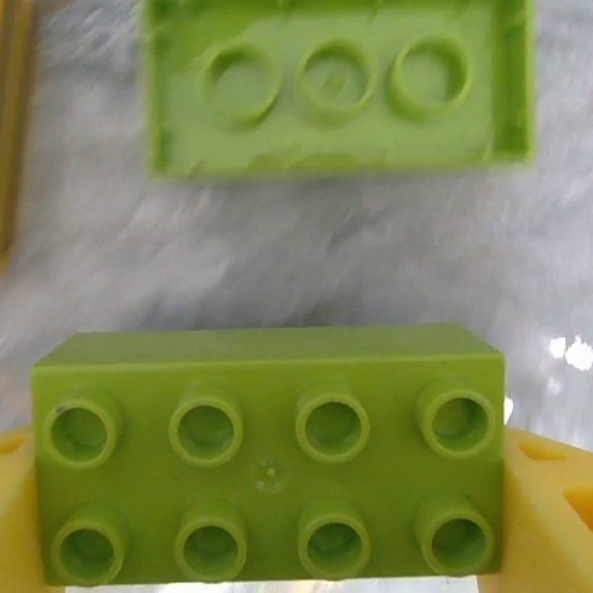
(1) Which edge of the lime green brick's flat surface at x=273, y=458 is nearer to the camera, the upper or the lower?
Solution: Upper
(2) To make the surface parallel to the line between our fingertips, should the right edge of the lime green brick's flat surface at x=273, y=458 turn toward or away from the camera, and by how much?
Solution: 0°
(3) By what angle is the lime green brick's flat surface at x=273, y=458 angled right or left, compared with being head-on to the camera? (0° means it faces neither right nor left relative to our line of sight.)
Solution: 0°
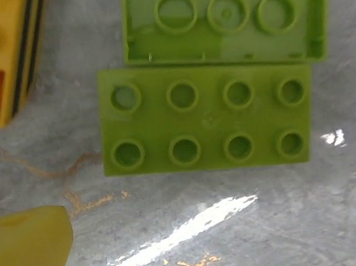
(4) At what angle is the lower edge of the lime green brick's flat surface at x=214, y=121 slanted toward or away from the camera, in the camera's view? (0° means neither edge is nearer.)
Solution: 7° away
